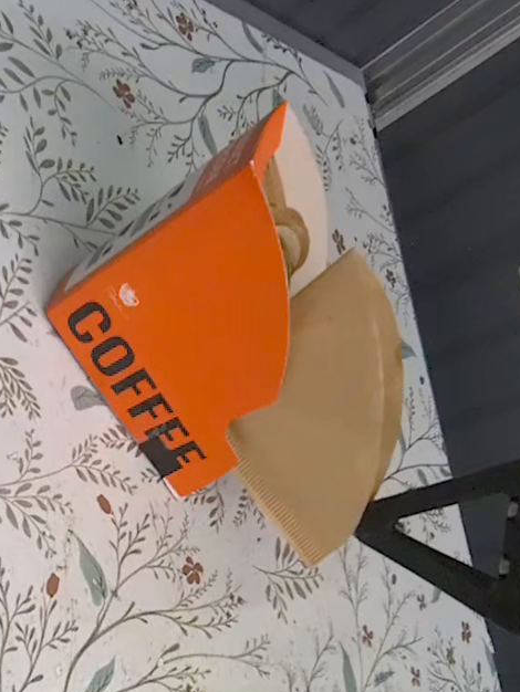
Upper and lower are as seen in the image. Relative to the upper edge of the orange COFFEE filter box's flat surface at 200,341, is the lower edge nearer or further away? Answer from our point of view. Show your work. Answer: Normal (right, down, forward): [-0.26, 0.52, -0.81]
Result: Further away
